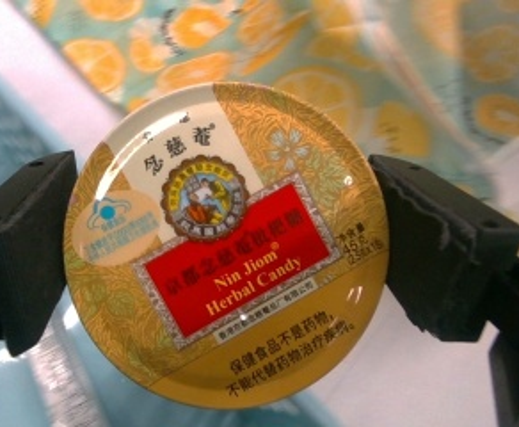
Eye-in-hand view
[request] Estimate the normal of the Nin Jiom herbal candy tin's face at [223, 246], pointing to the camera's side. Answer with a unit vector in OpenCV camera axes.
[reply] (0.22, -0.01, -0.97)
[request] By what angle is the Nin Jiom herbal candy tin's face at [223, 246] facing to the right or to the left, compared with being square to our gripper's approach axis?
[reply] 3° to the right
